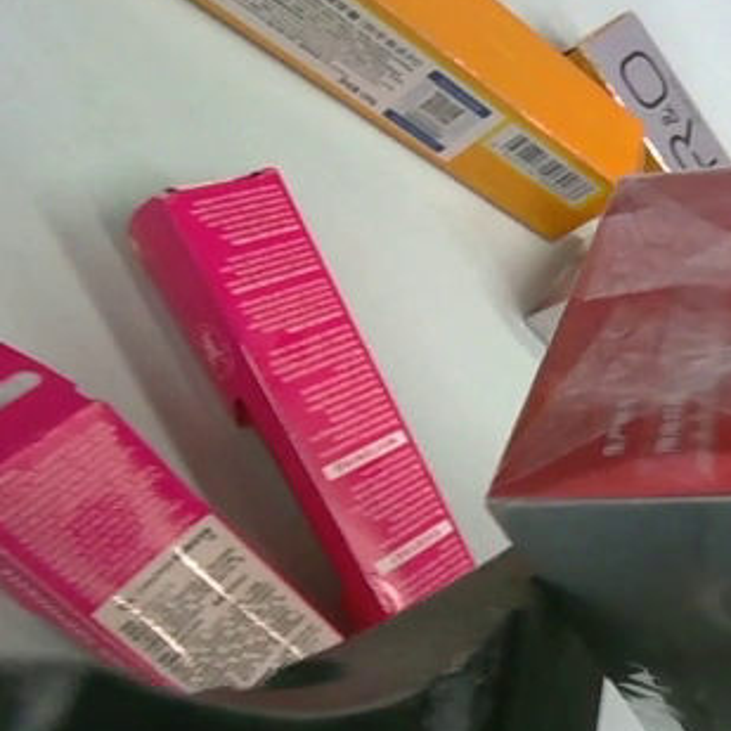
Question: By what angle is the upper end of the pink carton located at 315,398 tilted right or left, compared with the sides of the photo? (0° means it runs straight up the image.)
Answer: Left by 31 degrees.

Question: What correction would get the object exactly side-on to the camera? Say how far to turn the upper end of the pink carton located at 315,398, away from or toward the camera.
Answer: Turn it toward the camera by 1 degree.

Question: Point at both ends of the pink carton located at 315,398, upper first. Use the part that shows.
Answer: 187,185 and 433,591

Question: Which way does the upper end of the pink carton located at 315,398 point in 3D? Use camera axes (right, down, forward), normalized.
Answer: x=-0.48, y=-0.88, z=0.03

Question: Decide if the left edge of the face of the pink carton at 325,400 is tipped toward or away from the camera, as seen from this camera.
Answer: Toward the camera.

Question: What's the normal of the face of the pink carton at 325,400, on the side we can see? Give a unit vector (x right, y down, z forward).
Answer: x=0.46, y=-0.25, z=-0.85

